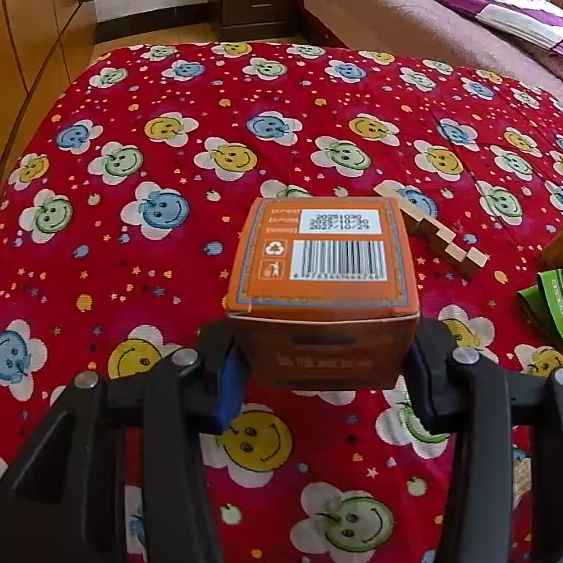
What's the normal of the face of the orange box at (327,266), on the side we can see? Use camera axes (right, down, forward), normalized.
[-0.12, -0.54, -0.83]

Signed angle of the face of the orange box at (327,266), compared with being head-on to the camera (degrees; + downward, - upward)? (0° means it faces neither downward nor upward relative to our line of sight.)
-35

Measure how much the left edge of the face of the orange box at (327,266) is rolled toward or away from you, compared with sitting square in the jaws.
2° away from me.

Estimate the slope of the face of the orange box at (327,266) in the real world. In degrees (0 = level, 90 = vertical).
11°.

